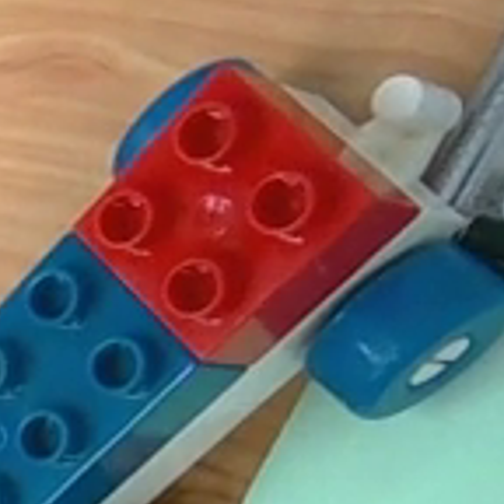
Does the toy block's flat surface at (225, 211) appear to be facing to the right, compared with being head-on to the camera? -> No
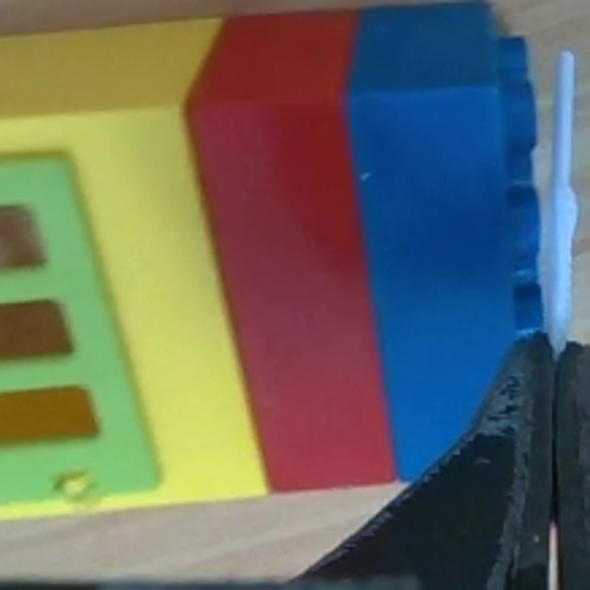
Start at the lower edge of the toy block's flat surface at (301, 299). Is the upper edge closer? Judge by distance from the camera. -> Yes
